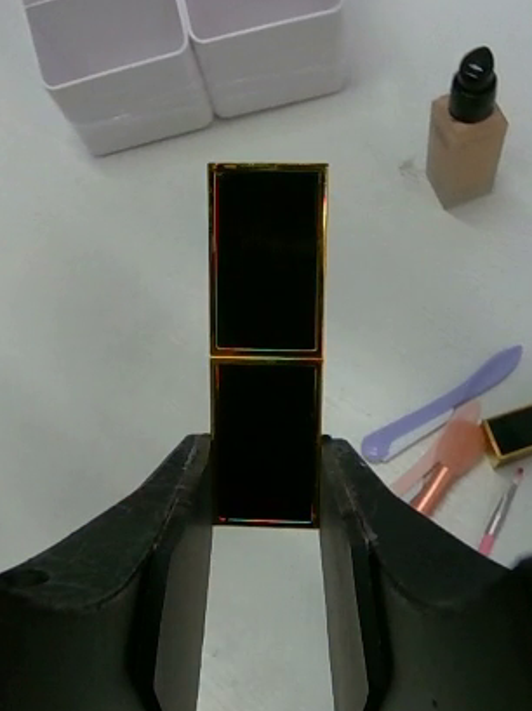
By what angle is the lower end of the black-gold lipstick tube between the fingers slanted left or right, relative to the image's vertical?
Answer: 1 degree right
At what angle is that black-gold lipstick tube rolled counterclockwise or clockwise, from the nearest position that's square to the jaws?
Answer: 0 degrees
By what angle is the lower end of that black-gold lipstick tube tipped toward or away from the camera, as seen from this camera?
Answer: 10 degrees away
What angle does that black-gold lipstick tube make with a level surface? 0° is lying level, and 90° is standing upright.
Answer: 31 degrees
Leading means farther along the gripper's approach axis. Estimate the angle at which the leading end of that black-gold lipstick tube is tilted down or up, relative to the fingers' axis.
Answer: 52 degrees up
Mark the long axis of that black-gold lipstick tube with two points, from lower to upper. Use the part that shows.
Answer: column 269, row 523 and column 265, row 163
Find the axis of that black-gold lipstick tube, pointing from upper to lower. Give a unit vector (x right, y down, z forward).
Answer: [0.01, 0.98, 0.18]
